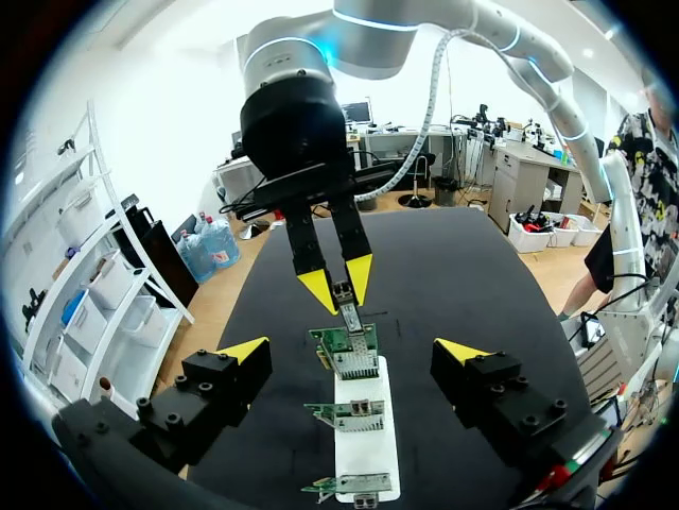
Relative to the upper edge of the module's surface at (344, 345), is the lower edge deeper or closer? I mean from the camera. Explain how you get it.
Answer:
Normal (right, down, forward): (-0.06, 0.54, -0.84)
Result: deeper
